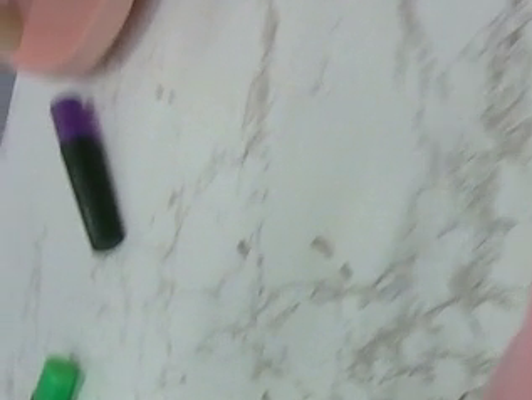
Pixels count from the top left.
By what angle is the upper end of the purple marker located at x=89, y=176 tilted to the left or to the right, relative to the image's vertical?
to the left by 15 deg

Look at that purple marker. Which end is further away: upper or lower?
the upper end

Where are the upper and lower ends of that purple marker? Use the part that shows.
x=67, y=96 and x=109, y=250

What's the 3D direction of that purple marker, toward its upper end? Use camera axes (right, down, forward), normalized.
(-0.23, -0.88, 0.42)

